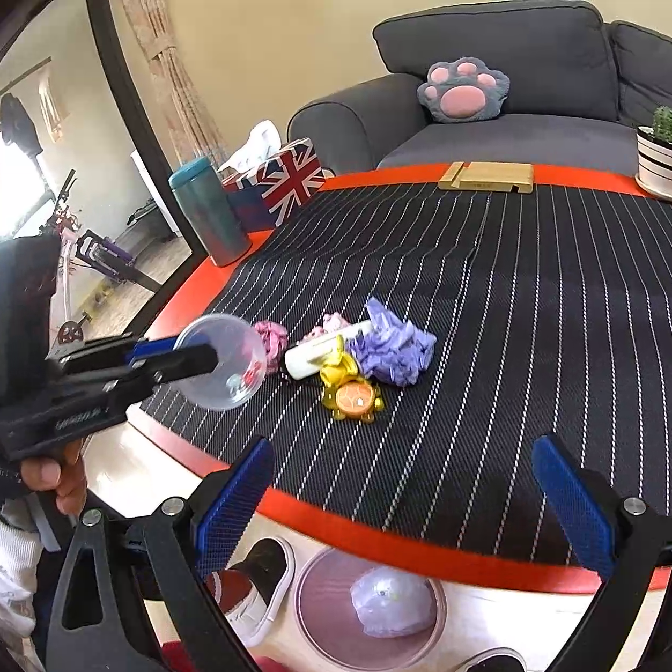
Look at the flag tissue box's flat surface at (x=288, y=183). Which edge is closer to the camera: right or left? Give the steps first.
Normal (right, down, forward): [0.84, 0.10, -0.53]
Result: the left edge

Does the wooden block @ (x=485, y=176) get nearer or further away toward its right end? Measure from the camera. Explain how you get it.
Ends: right (x=533, y=178); left (x=437, y=177)
Axis, left to right (right, down, forward): [0.82, 0.12, -0.56]
Result: nearer

